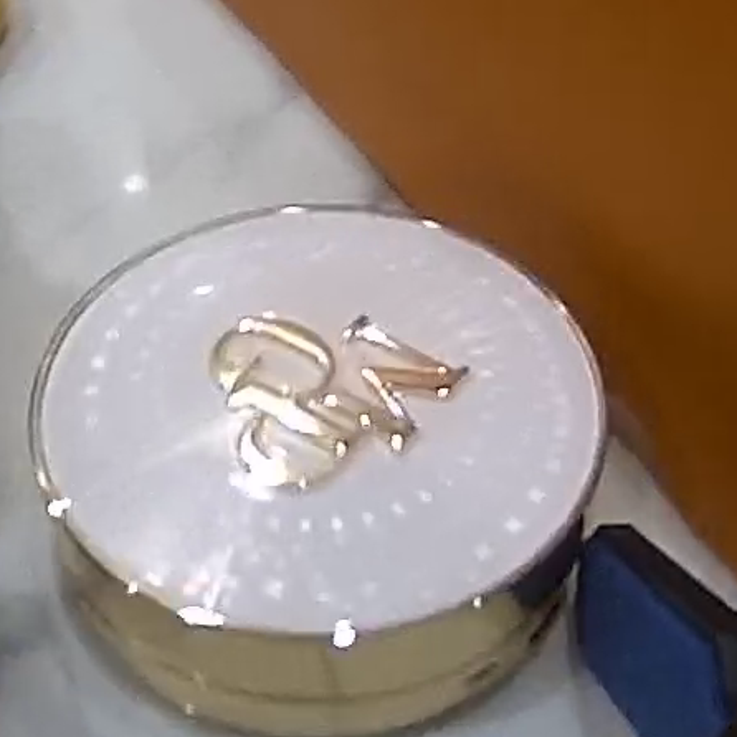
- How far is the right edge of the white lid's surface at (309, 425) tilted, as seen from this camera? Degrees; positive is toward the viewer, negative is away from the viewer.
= 2
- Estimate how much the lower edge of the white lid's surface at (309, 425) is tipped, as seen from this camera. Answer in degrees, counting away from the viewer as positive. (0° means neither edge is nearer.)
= -39
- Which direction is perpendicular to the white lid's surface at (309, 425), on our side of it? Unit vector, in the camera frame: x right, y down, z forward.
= (0.00, -0.66, -0.75)
